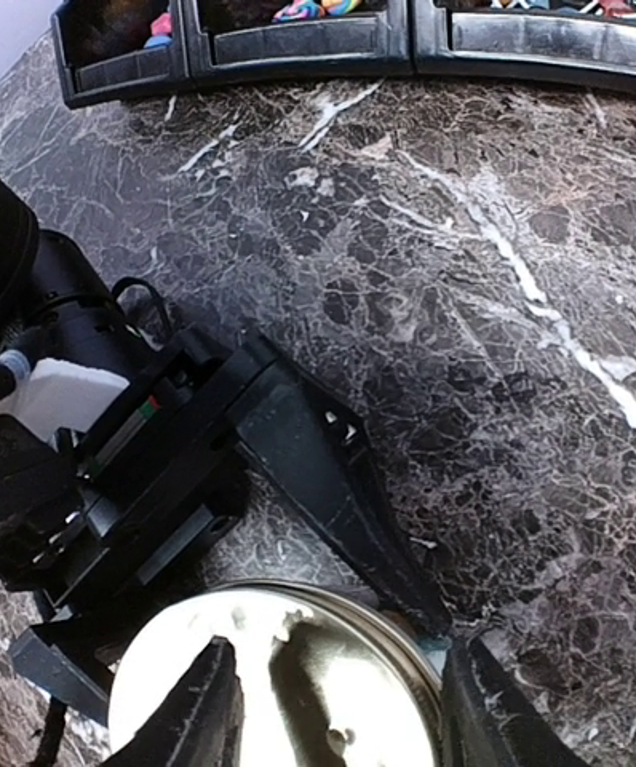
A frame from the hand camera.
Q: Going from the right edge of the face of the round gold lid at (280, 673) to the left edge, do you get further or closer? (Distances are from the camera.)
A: further
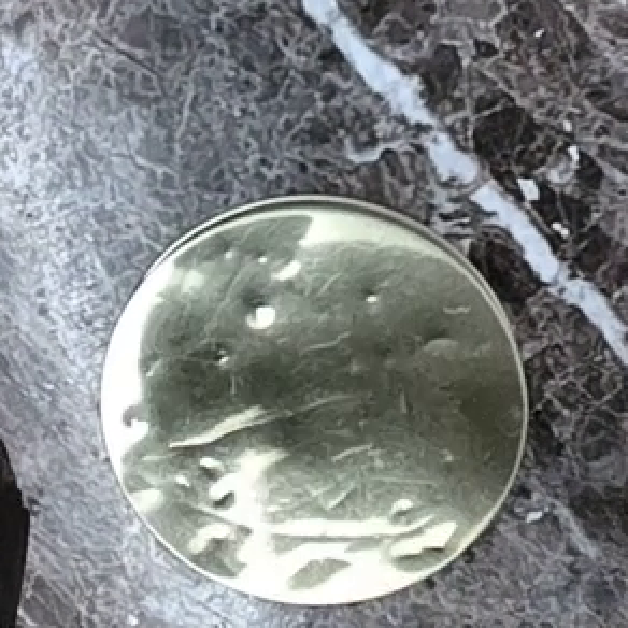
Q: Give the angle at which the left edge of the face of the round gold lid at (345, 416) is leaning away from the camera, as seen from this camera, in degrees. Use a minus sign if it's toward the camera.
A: 1
